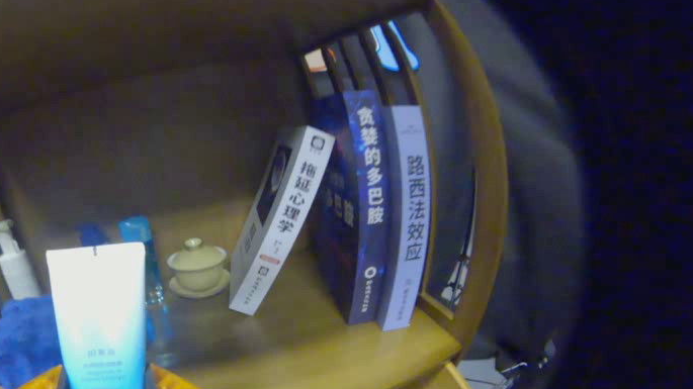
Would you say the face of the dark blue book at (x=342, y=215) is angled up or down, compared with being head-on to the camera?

down

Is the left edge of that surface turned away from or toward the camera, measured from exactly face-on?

away

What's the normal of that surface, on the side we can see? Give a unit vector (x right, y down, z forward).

x=-0.94, y=0.11, z=-0.34

